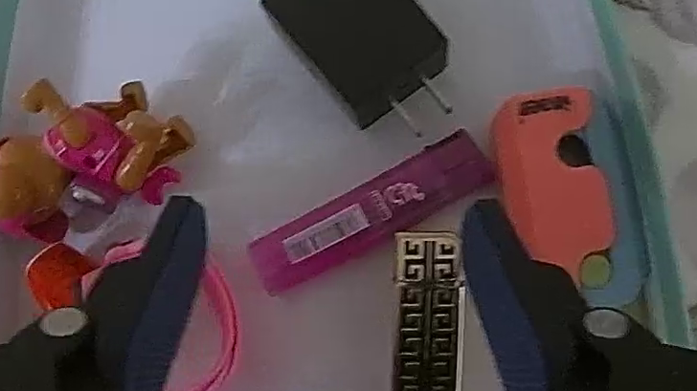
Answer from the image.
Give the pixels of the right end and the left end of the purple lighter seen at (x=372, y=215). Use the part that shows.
(x=483, y=150) and (x=258, y=276)

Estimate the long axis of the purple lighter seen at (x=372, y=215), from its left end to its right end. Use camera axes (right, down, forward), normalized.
[0.87, -0.49, -0.03]

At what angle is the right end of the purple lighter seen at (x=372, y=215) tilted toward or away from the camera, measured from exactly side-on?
1 deg toward

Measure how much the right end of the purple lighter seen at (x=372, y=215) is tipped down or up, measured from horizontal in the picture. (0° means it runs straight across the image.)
29 deg up

